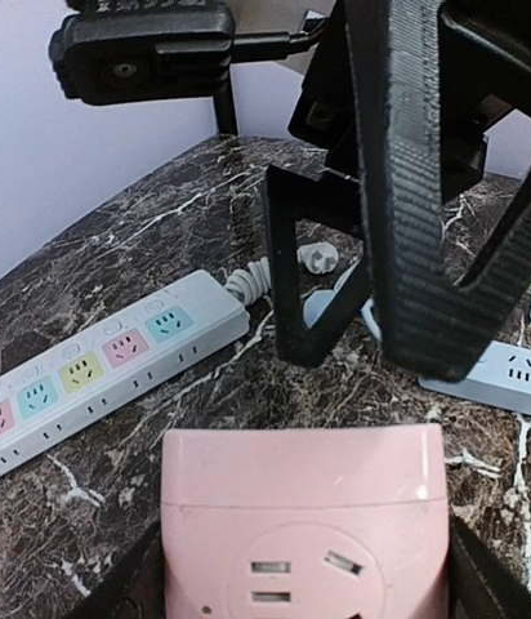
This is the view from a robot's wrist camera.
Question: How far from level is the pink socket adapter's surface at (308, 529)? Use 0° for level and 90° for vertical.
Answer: 27°

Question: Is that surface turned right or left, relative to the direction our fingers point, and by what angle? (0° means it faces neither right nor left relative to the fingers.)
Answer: 2° right

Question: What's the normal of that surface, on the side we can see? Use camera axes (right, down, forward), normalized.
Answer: (-0.08, -0.36, -0.93)

